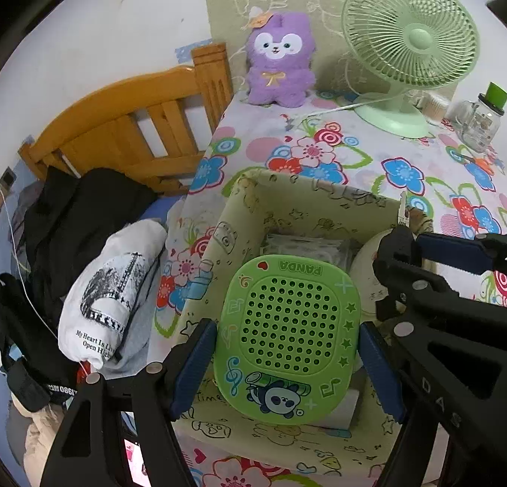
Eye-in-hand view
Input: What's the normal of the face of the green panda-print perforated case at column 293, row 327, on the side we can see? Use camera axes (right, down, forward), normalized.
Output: (-0.17, -0.41, -0.90)
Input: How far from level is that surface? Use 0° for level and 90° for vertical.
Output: 5°
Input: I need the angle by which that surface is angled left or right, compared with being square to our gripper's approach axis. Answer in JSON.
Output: {"direction": "left", "degrees": 4}
